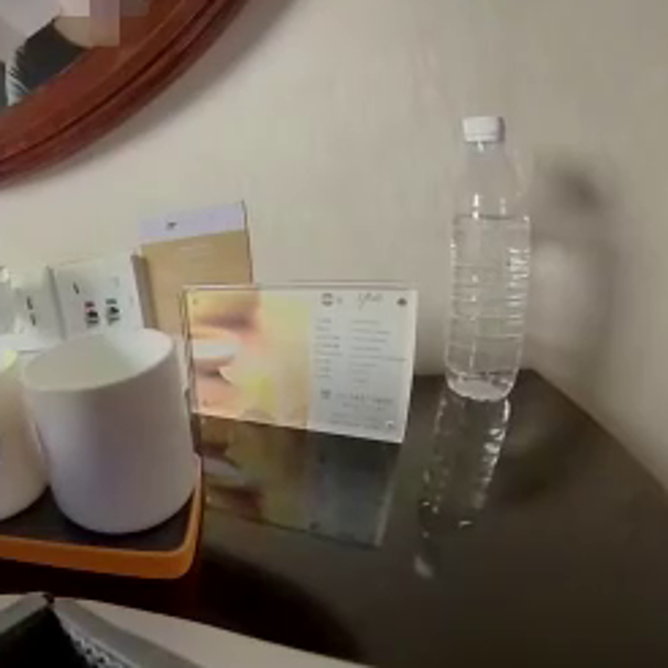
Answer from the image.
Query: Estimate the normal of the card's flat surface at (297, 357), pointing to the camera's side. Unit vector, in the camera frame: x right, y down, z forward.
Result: (-0.12, 0.30, -0.95)
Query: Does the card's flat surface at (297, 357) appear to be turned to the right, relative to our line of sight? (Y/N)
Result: N
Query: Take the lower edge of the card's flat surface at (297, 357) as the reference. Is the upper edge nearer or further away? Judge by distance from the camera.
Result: Nearer.
